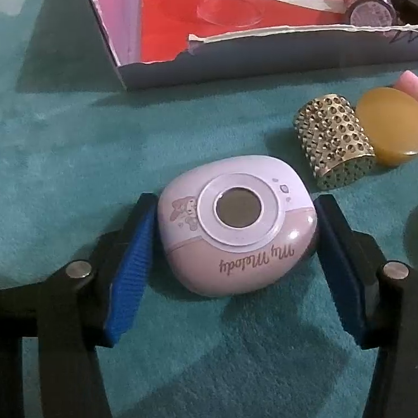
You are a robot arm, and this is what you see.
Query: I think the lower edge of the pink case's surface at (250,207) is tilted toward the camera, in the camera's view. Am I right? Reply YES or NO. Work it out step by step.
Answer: Normal (right, down, forward): x=-0.01, y=-0.39, z=-0.92
Result: YES
